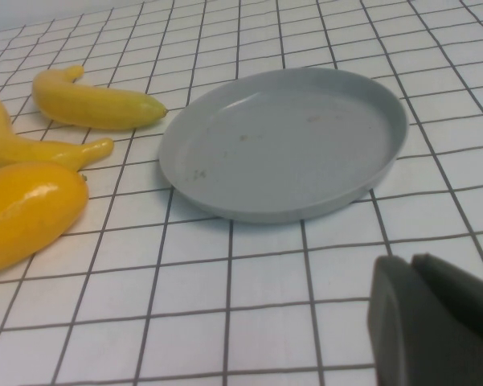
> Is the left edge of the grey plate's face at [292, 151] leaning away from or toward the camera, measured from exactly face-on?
Away
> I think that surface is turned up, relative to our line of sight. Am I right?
Yes
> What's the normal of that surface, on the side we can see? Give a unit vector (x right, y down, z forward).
x=-0.18, y=-0.74, z=-0.65
